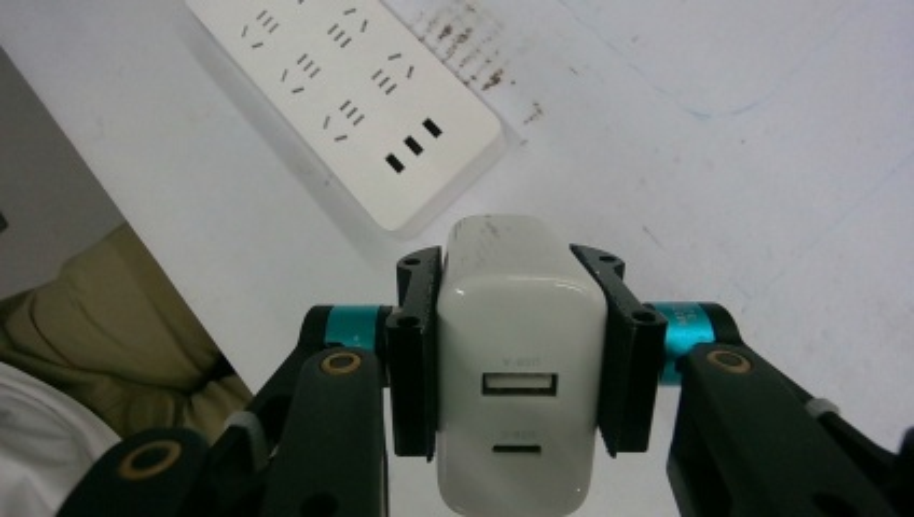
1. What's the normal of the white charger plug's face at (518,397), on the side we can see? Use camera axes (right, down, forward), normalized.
x=-0.02, y=0.29, z=-0.96
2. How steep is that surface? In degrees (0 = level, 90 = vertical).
25 degrees
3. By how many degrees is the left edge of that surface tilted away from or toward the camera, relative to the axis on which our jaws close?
away from the camera by 1 degree
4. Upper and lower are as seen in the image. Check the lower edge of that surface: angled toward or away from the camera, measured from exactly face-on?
away from the camera
